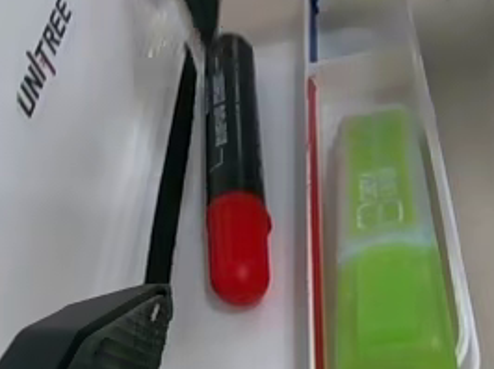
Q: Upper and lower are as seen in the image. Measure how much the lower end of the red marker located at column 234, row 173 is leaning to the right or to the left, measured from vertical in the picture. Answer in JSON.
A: {"direction": "right", "degrees": 3}
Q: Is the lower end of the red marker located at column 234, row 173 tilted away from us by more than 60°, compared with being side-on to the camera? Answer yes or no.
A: no
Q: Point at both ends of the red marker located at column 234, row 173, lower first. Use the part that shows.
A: column 241, row 307 and column 226, row 34
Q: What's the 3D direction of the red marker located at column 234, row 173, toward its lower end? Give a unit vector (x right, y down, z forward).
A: x=0.04, y=0.69, z=-0.72
